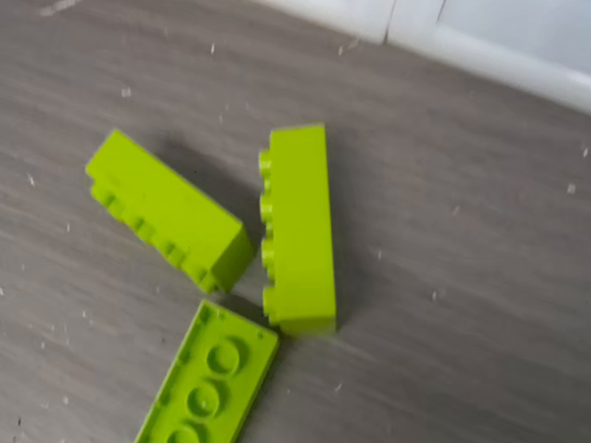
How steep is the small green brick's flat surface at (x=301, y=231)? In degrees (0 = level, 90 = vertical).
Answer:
0 deg
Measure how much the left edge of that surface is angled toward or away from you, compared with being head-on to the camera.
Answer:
4 deg away from me
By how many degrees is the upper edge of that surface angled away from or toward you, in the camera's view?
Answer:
20 deg away from me
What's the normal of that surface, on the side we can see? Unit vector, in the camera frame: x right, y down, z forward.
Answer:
x=-0.07, y=-0.36, z=-0.93
